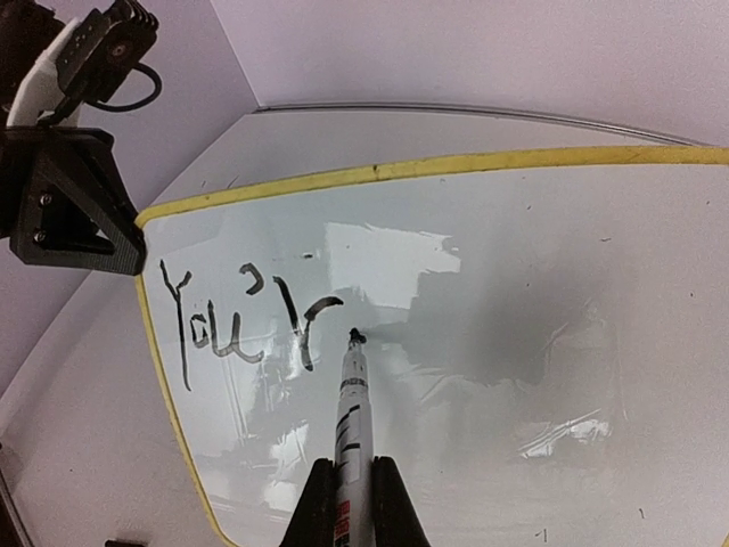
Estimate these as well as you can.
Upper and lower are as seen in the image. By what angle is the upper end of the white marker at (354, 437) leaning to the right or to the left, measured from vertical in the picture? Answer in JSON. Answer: {"direction": "none", "degrees": 0}
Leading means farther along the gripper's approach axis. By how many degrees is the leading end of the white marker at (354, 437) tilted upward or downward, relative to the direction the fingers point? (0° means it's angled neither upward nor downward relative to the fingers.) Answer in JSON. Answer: {"direction": "down", "degrees": 2}
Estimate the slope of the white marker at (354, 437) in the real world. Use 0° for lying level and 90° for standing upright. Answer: 24°.
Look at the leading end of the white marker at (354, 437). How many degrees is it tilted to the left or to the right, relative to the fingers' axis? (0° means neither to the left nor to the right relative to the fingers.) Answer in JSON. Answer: {"direction": "none", "degrees": 0}
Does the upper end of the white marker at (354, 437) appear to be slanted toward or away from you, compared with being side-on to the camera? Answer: Away.
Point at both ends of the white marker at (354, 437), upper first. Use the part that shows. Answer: (355, 328) and (353, 546)
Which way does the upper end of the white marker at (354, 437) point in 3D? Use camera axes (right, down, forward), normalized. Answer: (-0.02, -0.41, 0.91)
